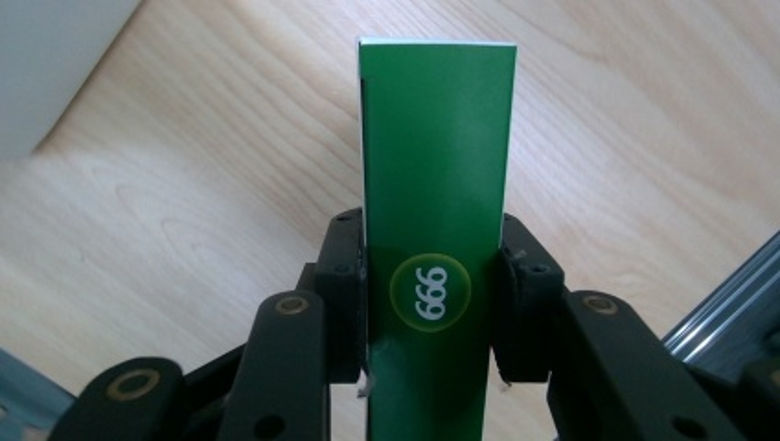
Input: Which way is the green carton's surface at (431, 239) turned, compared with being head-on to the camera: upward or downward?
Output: Downward
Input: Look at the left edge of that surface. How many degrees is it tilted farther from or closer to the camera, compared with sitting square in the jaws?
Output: 0°
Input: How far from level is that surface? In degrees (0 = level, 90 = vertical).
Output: 3°
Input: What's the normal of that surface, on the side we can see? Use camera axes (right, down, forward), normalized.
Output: [0.00, 0.26, -0.97]
